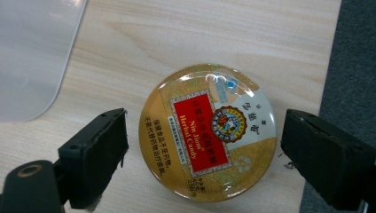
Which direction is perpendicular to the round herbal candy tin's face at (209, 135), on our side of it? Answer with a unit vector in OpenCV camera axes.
x=-0.05, y=-0.04, z=-1.00
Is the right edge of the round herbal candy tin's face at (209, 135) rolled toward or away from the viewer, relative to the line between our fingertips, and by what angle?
3 deg toward
